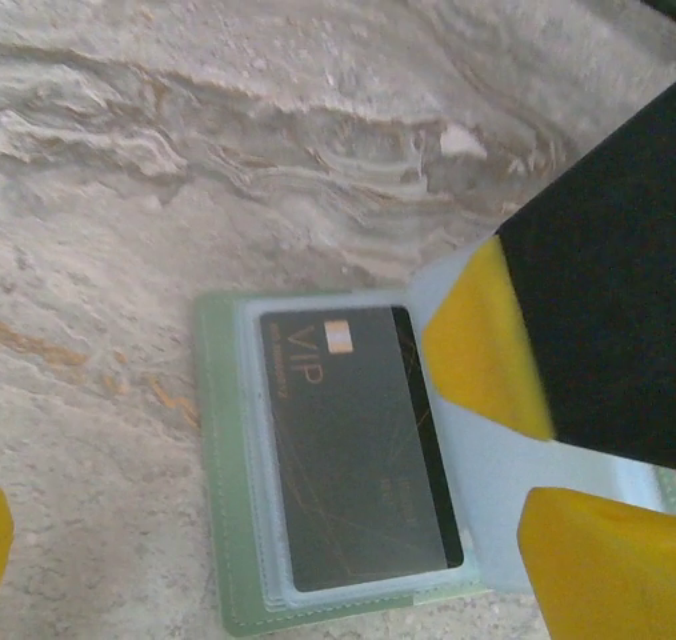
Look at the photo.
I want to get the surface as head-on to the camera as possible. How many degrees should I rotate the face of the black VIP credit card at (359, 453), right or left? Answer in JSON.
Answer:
{"turn": "left", "degrees": 19}
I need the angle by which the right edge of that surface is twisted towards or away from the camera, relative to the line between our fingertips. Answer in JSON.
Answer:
{"direction": "away", "degrees": 9}
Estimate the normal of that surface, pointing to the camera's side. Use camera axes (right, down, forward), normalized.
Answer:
[0.28, -0.35, -0.89]
